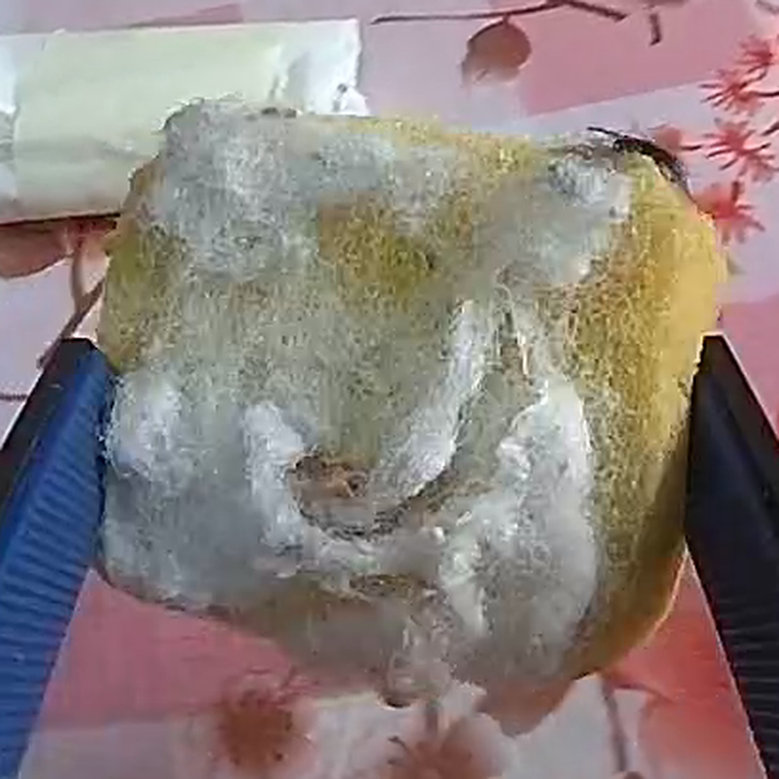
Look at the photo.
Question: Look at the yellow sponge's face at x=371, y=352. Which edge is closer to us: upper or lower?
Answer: Lower.

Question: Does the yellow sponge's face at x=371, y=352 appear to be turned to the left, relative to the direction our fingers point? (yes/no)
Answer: Yes.

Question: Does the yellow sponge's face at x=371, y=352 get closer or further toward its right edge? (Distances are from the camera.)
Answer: Closer.

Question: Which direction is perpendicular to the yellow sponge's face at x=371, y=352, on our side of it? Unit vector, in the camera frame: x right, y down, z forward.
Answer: [-0.25, -0.21, -0.94]

